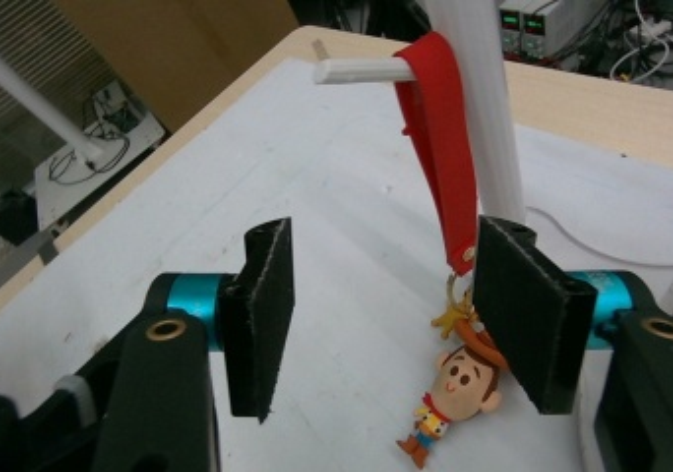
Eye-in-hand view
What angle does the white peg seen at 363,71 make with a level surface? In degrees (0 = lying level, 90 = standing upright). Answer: 35 degrees
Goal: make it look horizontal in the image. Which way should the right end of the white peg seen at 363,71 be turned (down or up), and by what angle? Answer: turn it down by 3 degrees
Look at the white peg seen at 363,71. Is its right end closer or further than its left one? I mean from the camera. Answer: further
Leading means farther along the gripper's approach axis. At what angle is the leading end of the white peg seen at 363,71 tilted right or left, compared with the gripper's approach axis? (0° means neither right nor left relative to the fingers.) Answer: right by 53 degrees
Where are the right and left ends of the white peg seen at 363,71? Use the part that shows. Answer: 414,69 and 313,74
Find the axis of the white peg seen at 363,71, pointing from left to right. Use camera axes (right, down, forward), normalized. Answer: (0.80, -0.25, 0.54)
